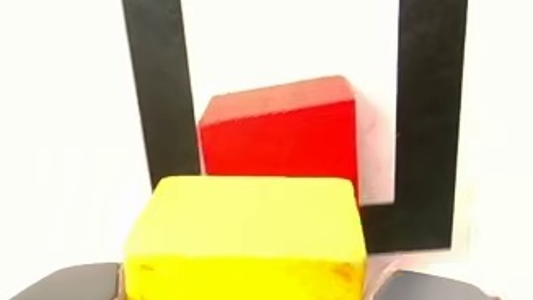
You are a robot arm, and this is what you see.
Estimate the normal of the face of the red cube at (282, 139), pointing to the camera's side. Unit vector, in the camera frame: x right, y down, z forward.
[-0.08, 0.22, -0.97]
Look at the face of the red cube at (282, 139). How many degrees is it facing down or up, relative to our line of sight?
Down by 12 deg.
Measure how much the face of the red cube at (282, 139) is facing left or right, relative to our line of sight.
Left by 3 deg.
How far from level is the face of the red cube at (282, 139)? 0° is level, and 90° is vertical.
4 deg.
